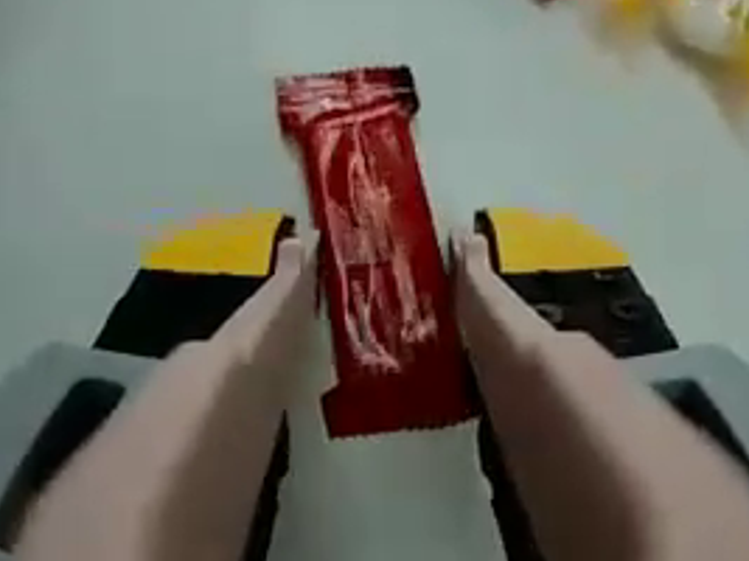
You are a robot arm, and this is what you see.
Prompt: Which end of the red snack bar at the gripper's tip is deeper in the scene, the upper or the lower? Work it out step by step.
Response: Ends: lower (420, 431); upper (335, 70)
Axis, upper to lower (right, down, forward): [0.20, 0.91, -0.36]
Result: Upper.

